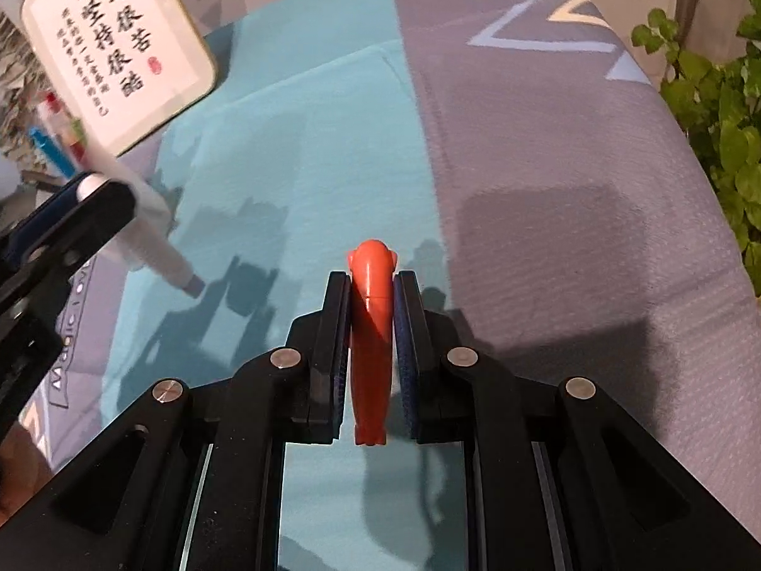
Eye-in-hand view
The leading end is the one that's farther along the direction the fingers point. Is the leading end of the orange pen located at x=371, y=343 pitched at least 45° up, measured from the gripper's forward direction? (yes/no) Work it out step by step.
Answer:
Ends: upper x=373, y=239; lower x=369, y=445
Axis, lower to upper (right, down, forward): [0.02, -1.00, 0.01]
Fingers: [-0.03, -0.50, 0.87]
Result: yes
